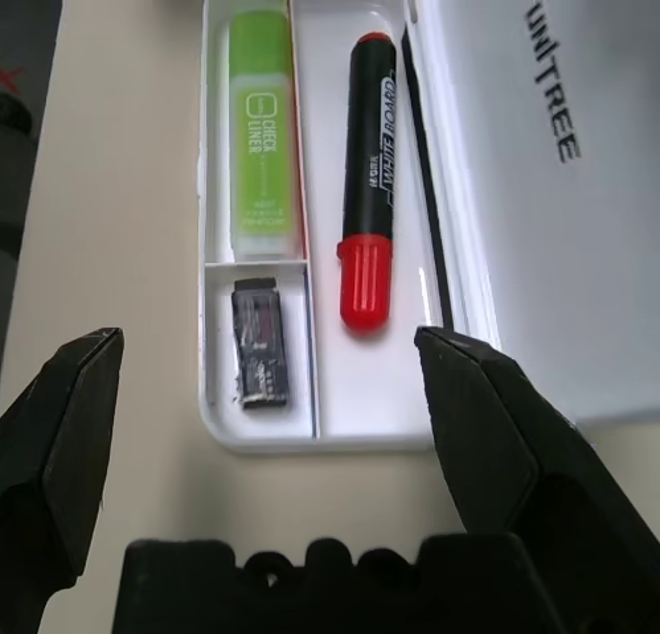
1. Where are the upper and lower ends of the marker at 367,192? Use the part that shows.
373,33 and 362,333
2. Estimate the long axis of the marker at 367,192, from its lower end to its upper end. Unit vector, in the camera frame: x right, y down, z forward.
[0.06, -0.95, 0.29]
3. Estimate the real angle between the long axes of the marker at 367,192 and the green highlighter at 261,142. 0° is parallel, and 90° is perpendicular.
7 deg
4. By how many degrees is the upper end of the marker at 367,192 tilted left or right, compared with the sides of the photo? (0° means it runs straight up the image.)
2 deg right
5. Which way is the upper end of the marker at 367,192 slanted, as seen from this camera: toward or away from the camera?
away
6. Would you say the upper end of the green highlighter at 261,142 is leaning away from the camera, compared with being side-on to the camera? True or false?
true
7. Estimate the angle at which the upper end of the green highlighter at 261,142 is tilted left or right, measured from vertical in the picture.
2 deg left
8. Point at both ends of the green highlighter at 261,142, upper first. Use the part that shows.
256,10 and 266,258
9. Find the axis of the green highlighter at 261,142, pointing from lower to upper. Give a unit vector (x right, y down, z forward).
[-0.07, -0.95, 0.29]
